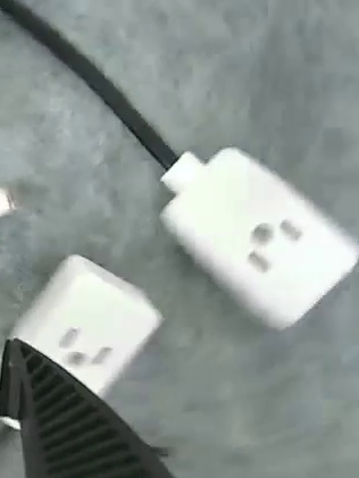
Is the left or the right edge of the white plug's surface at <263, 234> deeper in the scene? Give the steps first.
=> Normal (right, down, forward): x=0.43, y=-0.11, z=-0.90
Result: right
